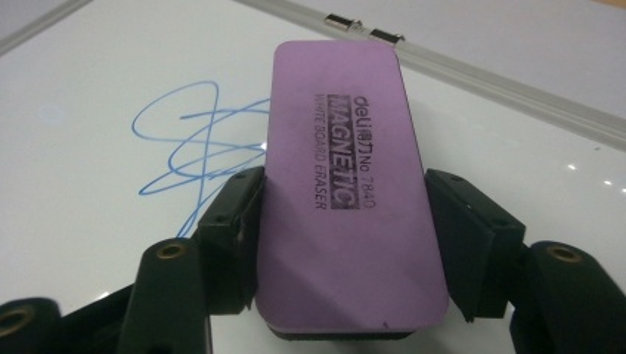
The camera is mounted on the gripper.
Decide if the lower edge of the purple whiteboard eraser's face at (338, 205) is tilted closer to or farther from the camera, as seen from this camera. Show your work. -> Normal (right, down, forward): [-0.02, -0.48, -0.88]
Result: Closer to the camera.
